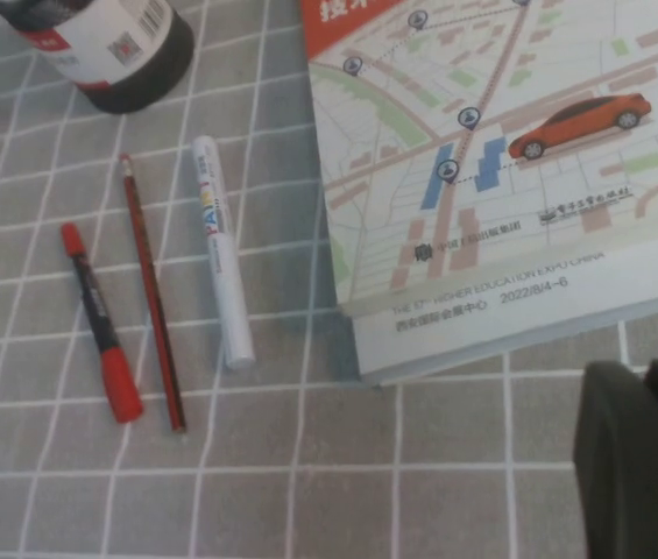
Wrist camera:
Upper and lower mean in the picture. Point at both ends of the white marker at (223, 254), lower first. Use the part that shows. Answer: (241, 368) and (203, 136)
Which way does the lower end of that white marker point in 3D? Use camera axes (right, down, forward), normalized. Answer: x=0.21, y=0.85, z=-0.49
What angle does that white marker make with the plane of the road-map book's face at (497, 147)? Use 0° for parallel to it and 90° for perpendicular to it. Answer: 1°
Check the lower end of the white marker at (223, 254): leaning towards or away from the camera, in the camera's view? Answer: towards
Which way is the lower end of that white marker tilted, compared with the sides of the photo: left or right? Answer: right
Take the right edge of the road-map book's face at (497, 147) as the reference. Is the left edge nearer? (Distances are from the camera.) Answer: no
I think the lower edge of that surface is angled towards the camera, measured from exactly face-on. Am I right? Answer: yes
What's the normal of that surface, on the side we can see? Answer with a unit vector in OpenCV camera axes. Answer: x=-0.38, y=-0.41, z=-0.83
